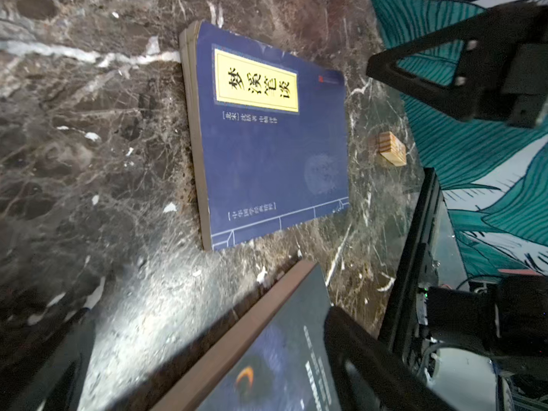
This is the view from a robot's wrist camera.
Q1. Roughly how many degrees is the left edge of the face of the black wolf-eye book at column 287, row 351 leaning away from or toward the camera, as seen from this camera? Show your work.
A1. Normal (right, down, forward): [0.80, -0.04, -0.59]
Result: Toward the camera by 57°

